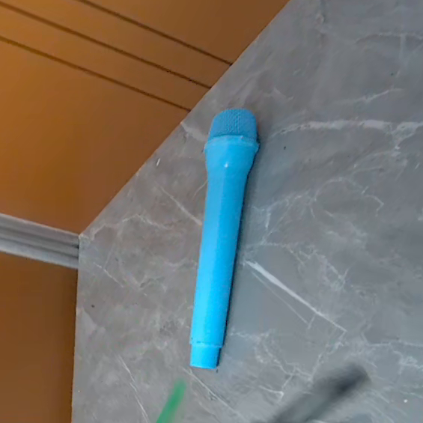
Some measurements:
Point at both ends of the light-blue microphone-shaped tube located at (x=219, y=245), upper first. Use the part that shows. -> (x=236, y=108) and (x=203, y=368)
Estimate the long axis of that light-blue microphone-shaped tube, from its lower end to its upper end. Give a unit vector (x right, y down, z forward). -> x=0.09, y=-0.97, z=0.23
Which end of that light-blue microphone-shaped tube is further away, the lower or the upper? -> Upper.
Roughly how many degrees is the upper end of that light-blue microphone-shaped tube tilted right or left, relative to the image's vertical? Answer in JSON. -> {"direction": "right", "degrees": 7}
